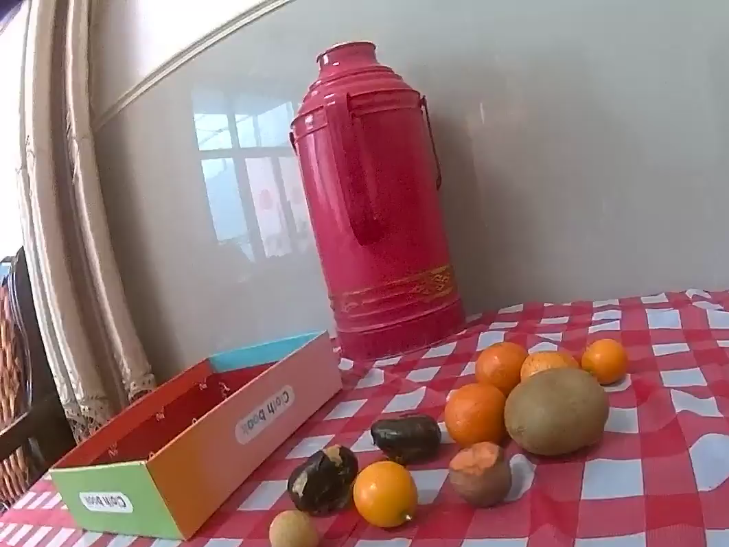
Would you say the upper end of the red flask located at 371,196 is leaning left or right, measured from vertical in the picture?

left

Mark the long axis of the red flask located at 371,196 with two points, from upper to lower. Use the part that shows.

344,44 and 406,351

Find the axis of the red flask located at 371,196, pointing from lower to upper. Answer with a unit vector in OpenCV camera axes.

[-0.25, -0.96, -0.11]

